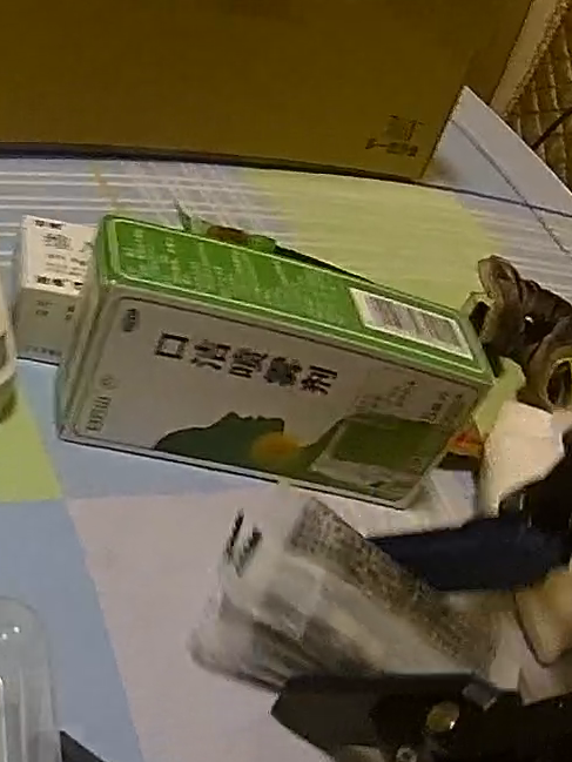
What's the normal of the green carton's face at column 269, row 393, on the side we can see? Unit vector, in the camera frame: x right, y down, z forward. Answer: x=0.17, y=0.68, z=-0.71
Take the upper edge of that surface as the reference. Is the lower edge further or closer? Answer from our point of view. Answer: Further
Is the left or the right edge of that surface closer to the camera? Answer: Left
